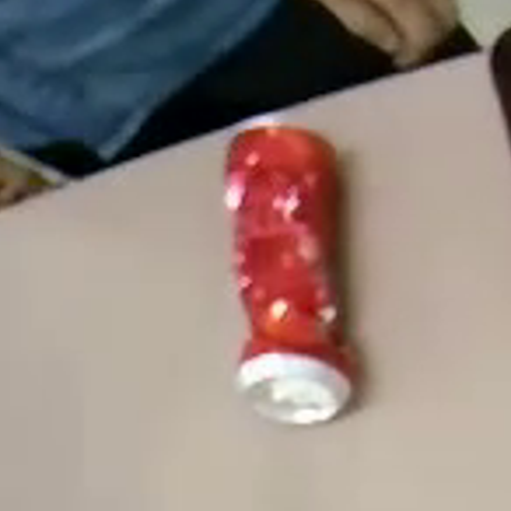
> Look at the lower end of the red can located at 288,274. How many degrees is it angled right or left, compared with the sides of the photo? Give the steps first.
Ends: lower 294,422; upper 276,127
Result: Right by 4°.
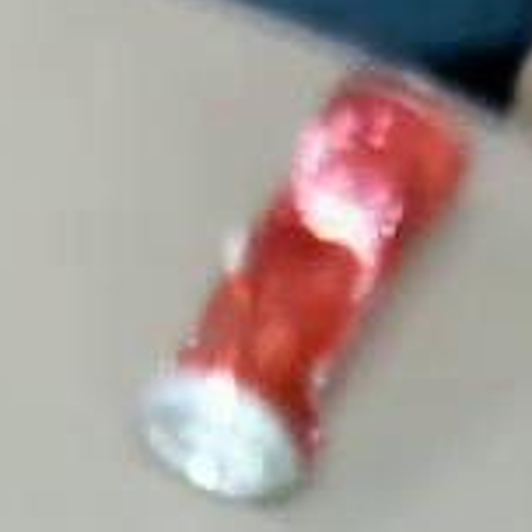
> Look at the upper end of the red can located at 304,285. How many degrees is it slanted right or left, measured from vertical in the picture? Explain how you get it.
Ends: upper 412,86; lower 200,487
Result: Right by 28°.
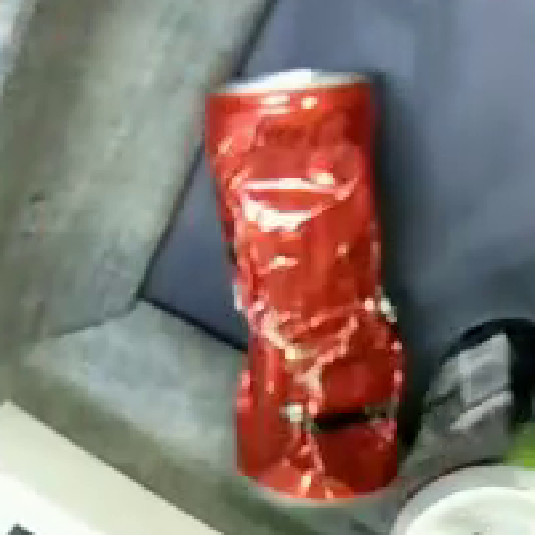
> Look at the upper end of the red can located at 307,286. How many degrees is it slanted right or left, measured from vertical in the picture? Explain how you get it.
Ends: upper 279,73; lower 331,499
Result: Left by 7°.
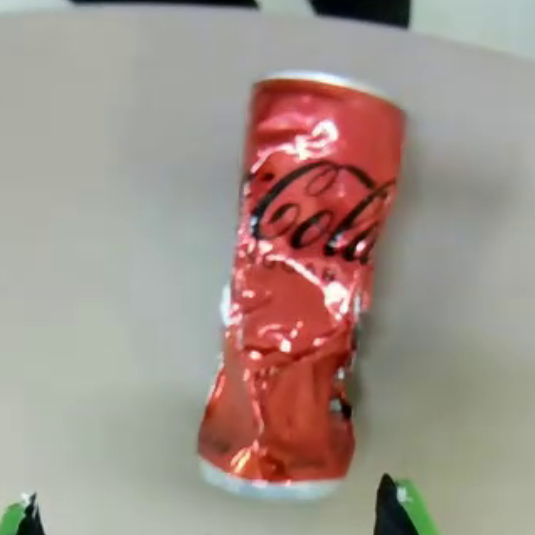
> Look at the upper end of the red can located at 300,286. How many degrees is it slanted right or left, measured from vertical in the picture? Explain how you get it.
Ends: upper 333,75; lower 259,495
Result: Right by 10°.
